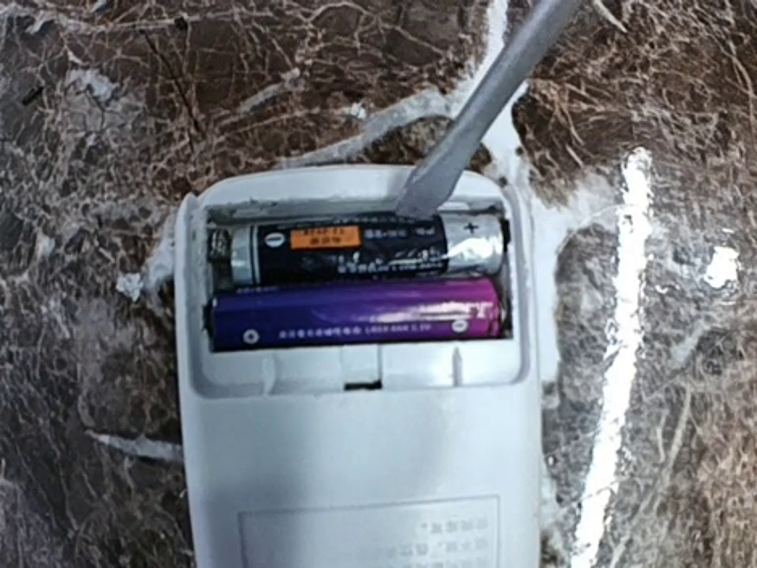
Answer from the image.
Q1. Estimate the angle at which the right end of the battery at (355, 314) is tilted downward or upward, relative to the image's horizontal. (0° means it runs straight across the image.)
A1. Upward by 3°

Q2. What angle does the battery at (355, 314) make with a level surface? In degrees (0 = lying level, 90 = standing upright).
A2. 10°

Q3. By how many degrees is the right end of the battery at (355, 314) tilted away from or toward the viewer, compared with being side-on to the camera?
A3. Away from the viewer by 3°

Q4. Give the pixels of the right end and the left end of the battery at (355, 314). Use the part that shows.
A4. (502, 309) and (209, 322)

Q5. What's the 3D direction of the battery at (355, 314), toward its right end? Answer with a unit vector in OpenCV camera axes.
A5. [0.99, -0.04, 0.09]

